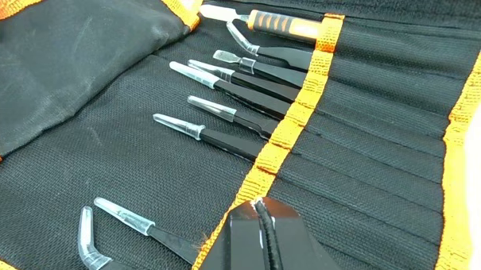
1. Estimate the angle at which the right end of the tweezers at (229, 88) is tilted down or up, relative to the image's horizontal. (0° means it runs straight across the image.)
Down by 23°.
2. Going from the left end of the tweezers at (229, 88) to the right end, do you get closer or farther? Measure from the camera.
Closer.
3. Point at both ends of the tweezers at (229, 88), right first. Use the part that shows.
(286, 113) and (169, 63)
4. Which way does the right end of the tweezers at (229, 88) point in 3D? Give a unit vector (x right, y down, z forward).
x=0.86, y=0.40, z=-0.31
